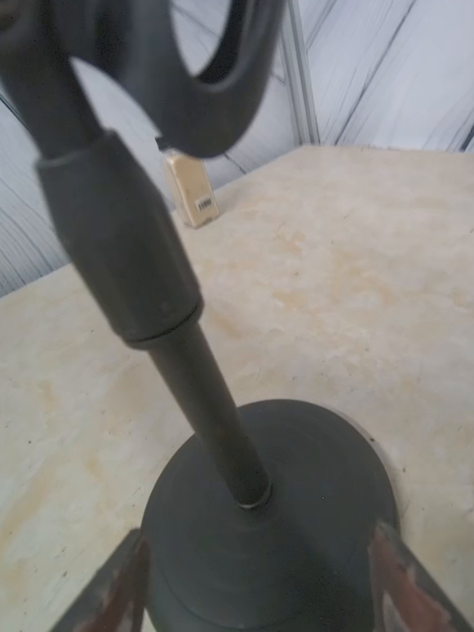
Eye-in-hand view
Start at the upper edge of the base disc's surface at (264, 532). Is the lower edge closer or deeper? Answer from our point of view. closer
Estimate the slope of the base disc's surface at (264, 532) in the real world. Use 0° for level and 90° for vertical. 3 deg
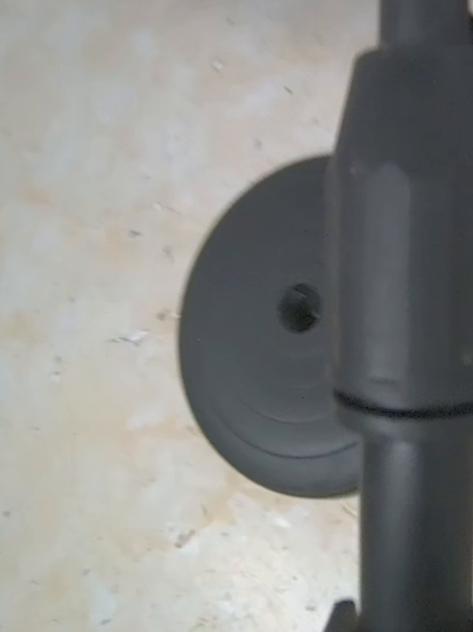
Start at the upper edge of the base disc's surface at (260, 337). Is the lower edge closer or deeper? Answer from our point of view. closer
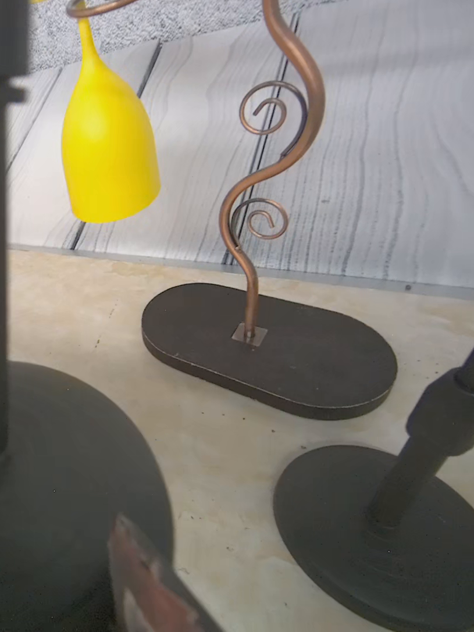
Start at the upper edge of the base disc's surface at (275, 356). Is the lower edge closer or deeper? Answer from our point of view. closer
